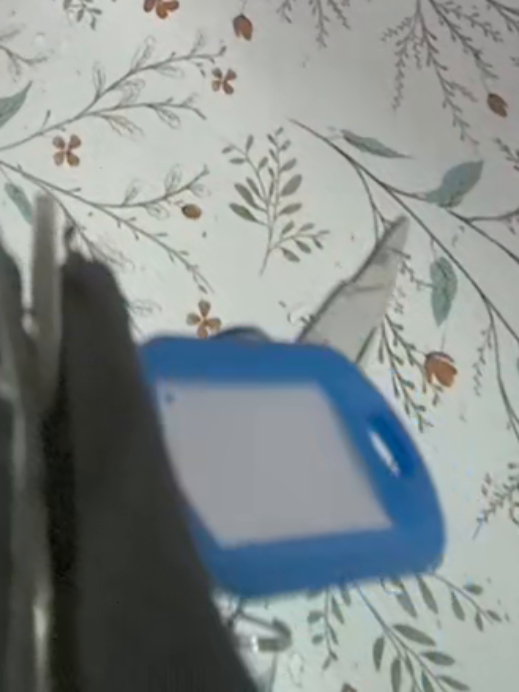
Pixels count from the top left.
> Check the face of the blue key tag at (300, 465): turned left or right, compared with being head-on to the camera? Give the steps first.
Normal (right, down, forward): x=0.49, y=-0.53, z=-0.69
Result: Right.
